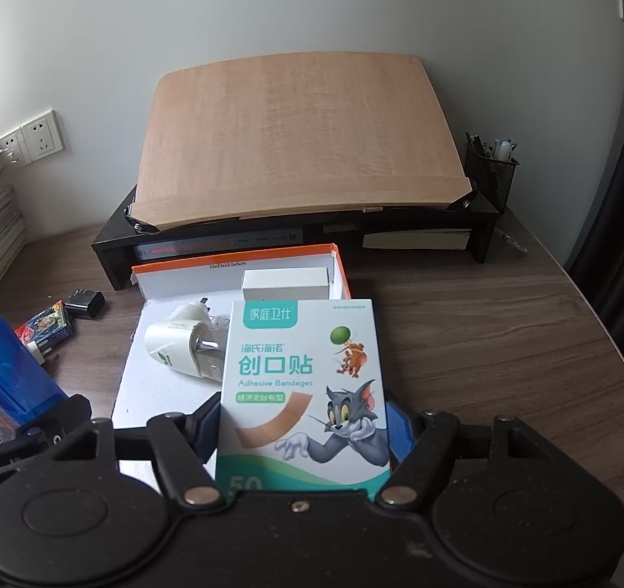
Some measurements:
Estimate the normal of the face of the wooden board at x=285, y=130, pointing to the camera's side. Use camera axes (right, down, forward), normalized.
(0.01, -0.21, -0.98)
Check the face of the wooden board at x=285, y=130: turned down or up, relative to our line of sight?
up
